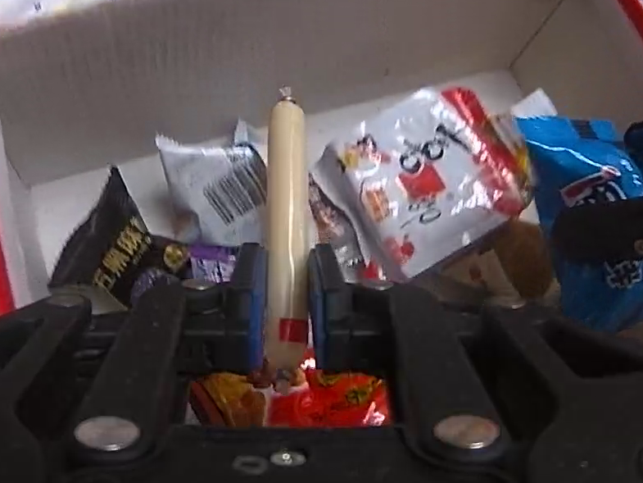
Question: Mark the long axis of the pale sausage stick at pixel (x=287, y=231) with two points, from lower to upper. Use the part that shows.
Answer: (x=288, y=373) and (x=286, y=88)

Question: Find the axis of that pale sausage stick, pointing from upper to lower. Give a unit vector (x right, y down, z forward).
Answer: x=0.04, y=0.89, z=-0.46

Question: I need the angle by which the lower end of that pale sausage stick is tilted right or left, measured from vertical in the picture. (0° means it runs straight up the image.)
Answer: 0 deg

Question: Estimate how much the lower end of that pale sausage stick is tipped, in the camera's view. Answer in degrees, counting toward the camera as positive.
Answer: 30

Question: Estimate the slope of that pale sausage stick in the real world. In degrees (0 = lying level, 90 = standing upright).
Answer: 11 deg

